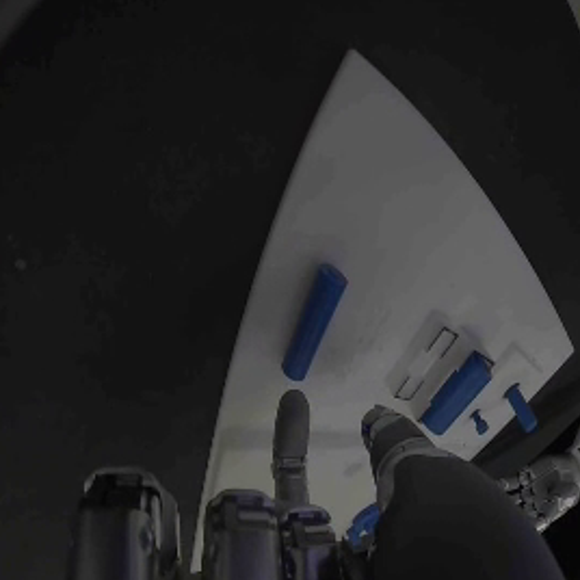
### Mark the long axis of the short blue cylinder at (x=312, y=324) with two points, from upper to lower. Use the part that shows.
(x=336, y=269) and (x=290, y=379)

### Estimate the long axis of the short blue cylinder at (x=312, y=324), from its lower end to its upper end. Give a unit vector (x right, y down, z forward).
x=0.38, y=-0.84, z=-0.39

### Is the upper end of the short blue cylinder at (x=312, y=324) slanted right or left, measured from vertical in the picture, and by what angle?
Right by 23°

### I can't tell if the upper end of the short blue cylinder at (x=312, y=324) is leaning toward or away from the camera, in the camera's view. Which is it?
Toward the camera

